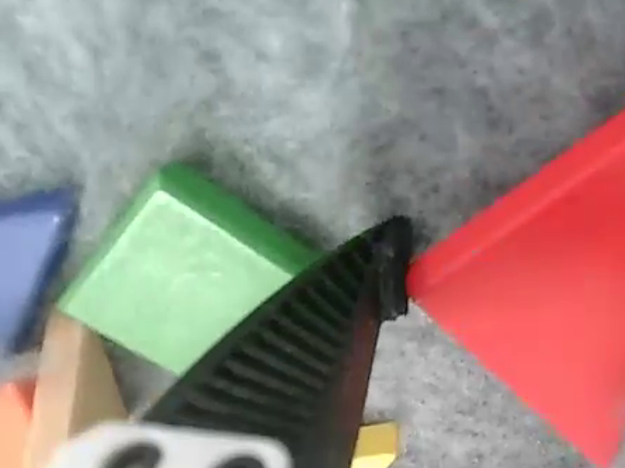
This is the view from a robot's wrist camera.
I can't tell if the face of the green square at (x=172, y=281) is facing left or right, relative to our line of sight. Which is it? Left
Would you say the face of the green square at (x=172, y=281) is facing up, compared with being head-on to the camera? No
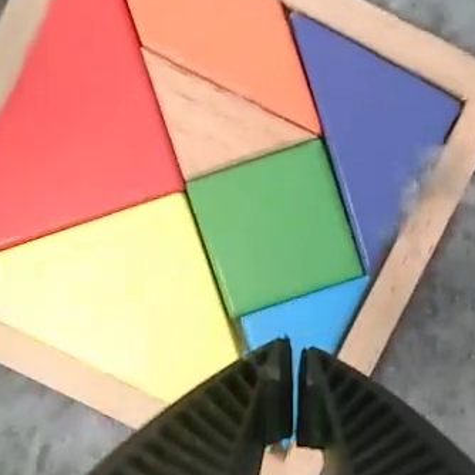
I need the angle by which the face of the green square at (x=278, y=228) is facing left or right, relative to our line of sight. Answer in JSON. {"direction": "left", "degrees": 8}
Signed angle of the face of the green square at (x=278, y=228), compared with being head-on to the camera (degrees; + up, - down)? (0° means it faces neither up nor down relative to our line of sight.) 5
